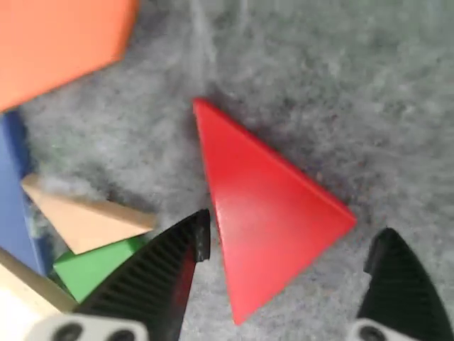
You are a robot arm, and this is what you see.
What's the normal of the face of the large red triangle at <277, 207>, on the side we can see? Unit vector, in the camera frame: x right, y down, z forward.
(-0.08, 0.35, -0.93)

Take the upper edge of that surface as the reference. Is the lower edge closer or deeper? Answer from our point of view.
Deeper

